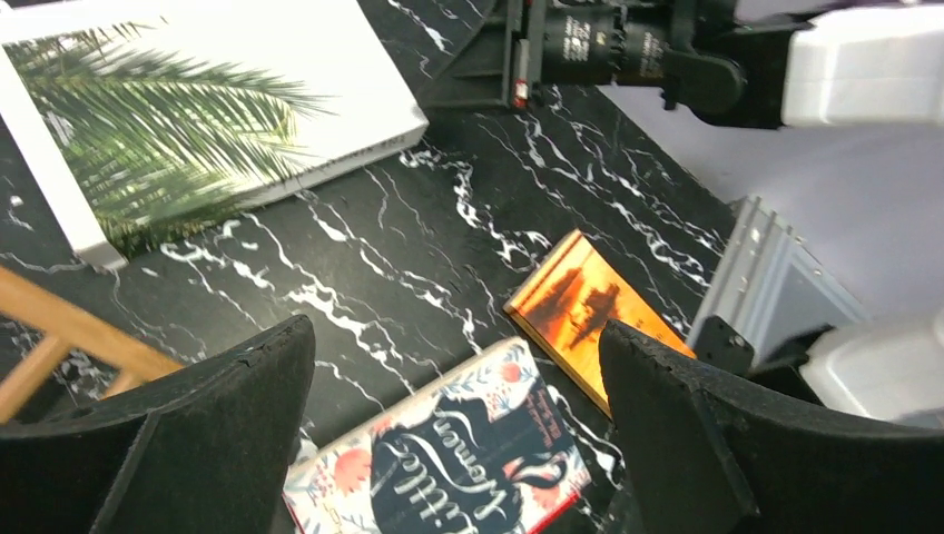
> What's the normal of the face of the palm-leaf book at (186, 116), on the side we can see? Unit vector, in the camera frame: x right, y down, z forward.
[0.37, -0.28, -0.89]
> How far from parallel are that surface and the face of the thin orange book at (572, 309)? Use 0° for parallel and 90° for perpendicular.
1 deg
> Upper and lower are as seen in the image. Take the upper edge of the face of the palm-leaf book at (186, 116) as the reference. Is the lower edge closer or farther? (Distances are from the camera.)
closer
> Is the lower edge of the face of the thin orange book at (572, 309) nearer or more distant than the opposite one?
nearer
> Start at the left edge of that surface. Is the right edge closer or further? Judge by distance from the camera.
further
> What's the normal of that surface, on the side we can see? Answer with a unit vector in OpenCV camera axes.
[0.37, -0.26, -0.89]
